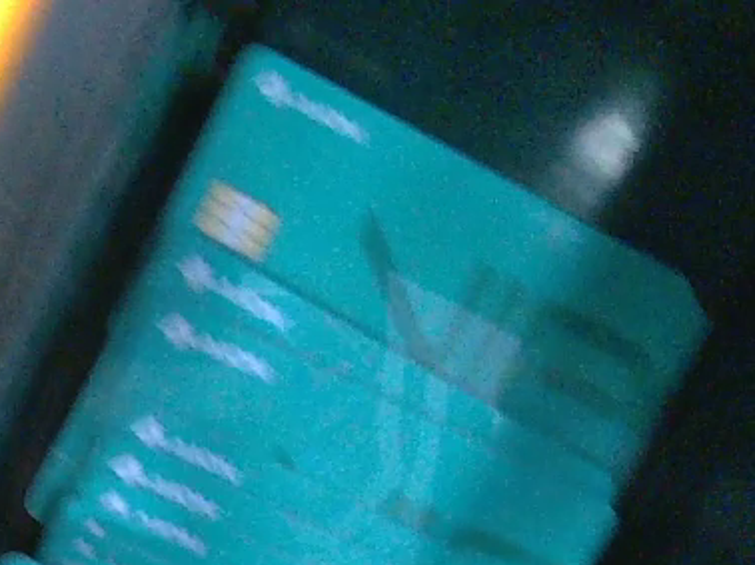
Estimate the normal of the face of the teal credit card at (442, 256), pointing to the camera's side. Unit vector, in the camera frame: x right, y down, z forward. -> [0.34, -0.17, -0.92]
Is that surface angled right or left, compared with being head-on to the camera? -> right
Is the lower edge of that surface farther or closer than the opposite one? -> closer
